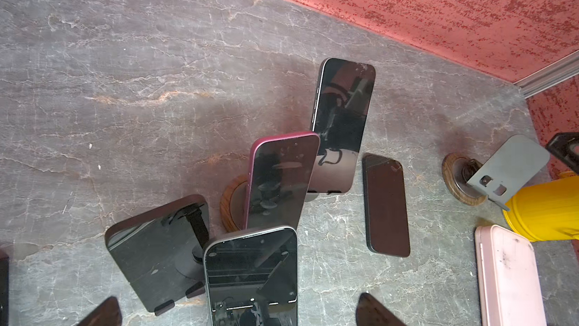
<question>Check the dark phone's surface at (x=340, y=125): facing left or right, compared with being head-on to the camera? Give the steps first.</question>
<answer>Normal (right, down, forward): x=0.43, y=0.24, z=-0.87
Result: Right</answer>
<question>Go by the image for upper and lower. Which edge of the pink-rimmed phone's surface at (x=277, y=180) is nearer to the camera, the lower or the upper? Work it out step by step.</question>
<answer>Normal (right, down, forward): x=0.53, y=0.51, z=-0.67
Result: Upper</answer>
